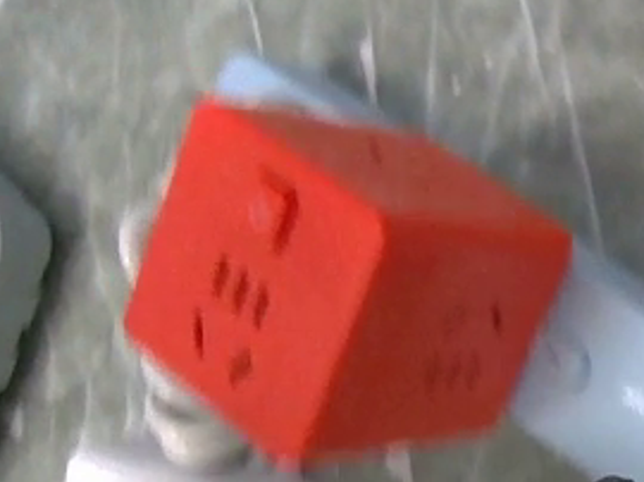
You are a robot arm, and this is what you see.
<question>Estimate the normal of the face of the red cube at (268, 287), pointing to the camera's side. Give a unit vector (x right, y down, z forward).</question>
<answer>[-0.72, 0.01, -0.70]</answer>
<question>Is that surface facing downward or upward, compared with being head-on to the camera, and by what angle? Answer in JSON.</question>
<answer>{"direction": "down", "degrees": 4}</answer>
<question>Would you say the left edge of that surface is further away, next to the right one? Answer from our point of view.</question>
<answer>Yes.</answer>
